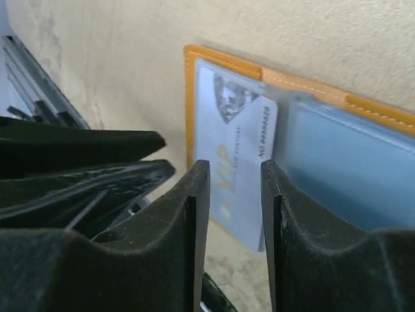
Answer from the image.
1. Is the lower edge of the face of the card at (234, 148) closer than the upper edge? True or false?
False.
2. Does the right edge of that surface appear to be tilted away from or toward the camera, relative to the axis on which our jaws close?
Toward the camera.
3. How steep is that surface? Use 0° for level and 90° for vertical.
2 degrees.
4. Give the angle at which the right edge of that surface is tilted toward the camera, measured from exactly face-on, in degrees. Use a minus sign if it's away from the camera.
51
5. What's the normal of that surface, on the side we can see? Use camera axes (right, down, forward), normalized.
[-0.79, 0.29, -0.55]
